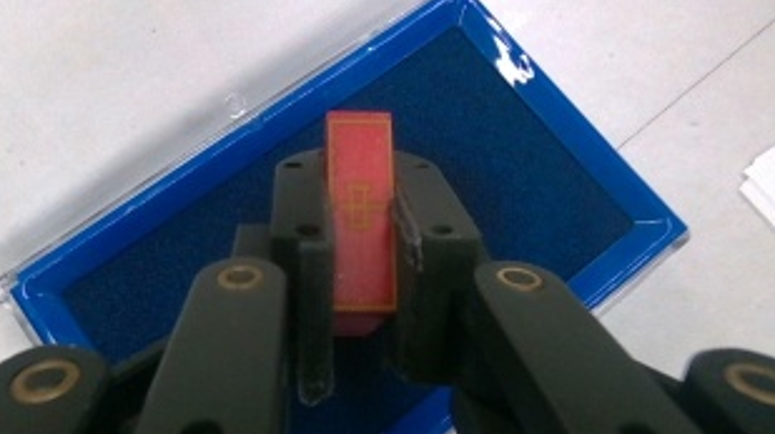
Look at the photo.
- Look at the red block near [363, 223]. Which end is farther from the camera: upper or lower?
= the upper end
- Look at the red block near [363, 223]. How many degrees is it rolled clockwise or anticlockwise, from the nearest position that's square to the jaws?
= anticlockwise by 2 degrees
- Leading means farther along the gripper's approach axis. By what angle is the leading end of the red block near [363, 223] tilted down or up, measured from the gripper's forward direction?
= up by 64 degrees
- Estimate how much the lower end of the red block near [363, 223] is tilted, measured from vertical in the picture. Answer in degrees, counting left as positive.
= -3
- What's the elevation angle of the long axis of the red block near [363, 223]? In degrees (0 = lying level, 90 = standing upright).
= 5 degrees
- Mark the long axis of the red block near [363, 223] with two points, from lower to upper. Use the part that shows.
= [368, 334] and [358, 110]
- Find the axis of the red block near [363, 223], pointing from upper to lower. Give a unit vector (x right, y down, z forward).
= [0.05, 0.98, -0.20]
